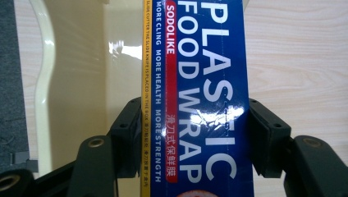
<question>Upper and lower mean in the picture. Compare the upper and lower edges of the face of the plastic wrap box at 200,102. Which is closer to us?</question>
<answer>Lower</answer>
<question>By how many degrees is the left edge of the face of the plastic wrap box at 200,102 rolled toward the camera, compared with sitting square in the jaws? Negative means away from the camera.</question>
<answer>4</answer>
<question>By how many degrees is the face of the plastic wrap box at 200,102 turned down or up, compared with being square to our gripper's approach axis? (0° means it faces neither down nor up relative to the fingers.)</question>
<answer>Up by 27°</answer>
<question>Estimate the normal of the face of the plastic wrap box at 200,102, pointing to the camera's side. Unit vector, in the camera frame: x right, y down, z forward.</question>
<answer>(0.07, -0.16, -0.98)</answer>
